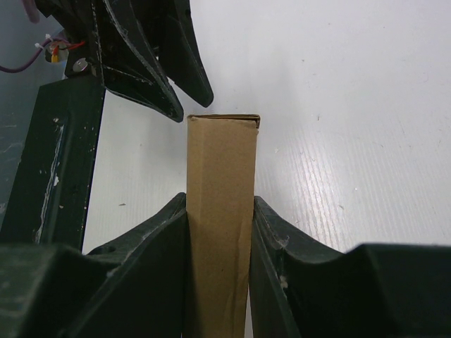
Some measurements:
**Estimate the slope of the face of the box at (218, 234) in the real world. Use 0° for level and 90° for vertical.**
30 degrees

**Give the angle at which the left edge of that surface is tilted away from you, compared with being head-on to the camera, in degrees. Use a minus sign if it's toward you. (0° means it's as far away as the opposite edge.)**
-3

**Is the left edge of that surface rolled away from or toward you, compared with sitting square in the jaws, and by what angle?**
toward by 4 degrees

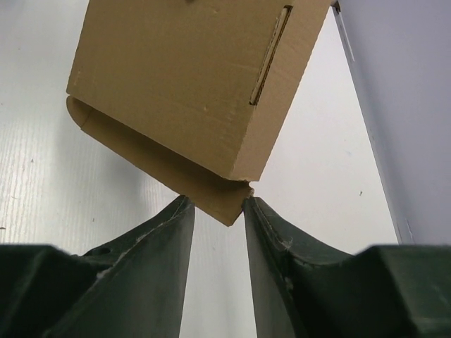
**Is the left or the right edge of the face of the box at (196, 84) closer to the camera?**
right

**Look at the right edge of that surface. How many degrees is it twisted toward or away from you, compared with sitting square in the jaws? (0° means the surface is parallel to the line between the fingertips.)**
toward by 36 degrees

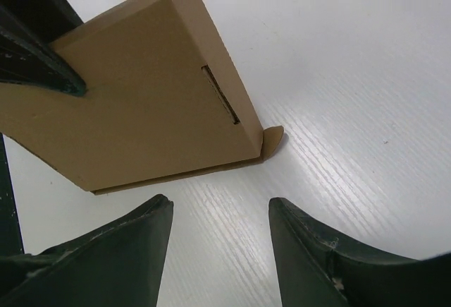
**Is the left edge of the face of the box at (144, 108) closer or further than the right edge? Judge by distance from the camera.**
further

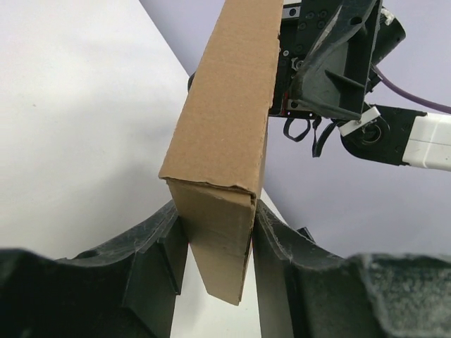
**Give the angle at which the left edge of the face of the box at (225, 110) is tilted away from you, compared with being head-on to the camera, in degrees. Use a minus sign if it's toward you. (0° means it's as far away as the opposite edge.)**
4

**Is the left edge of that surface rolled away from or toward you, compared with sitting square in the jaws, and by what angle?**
away by 2 degrees

